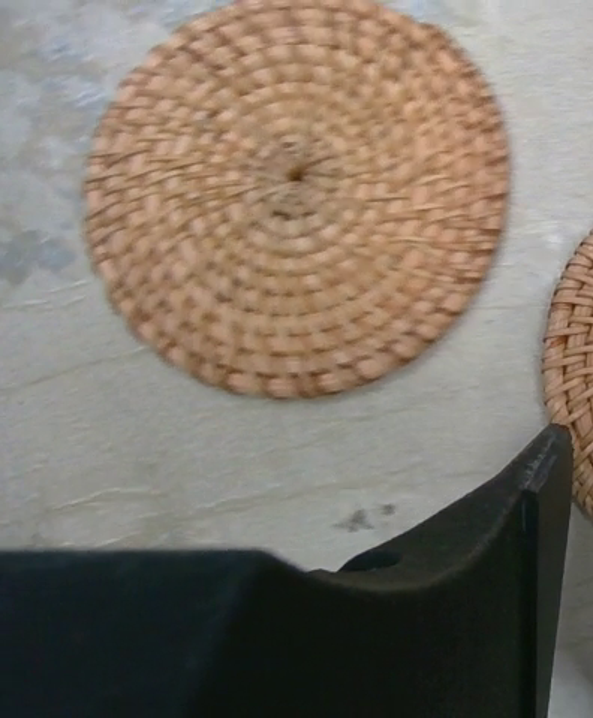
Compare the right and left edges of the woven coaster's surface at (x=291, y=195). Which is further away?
left
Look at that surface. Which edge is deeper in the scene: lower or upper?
upper
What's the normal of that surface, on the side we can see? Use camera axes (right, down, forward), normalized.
[-0.47, -0.15, -0.87]
